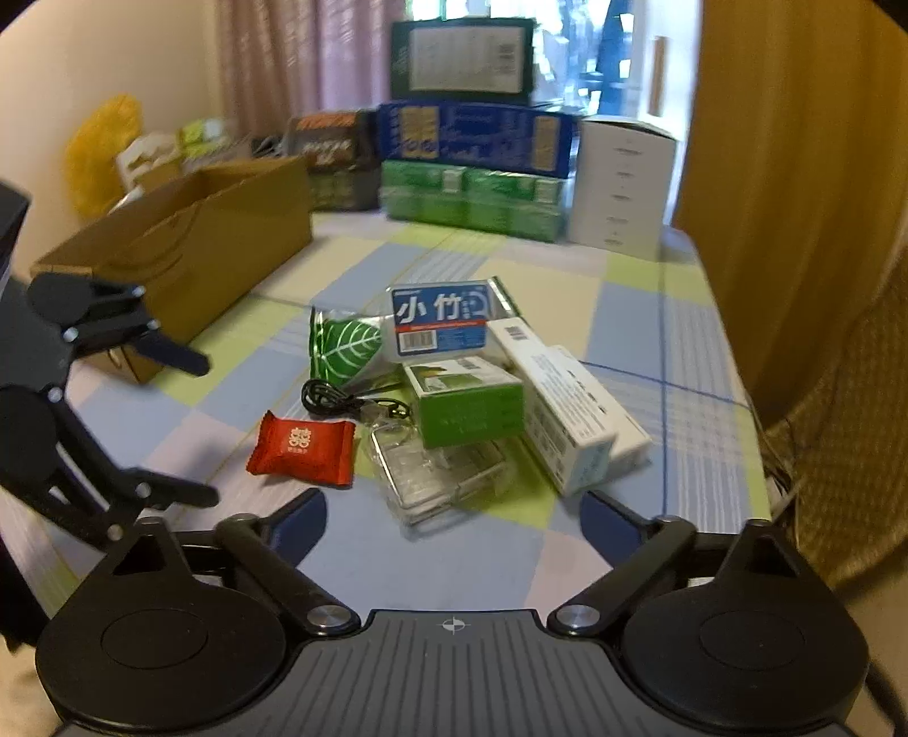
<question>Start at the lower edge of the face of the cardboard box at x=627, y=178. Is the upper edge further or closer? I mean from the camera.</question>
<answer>closer</answer>
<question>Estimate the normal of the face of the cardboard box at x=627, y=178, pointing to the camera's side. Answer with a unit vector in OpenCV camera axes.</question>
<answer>[-0.31, 0.60, -0.73]</answer>
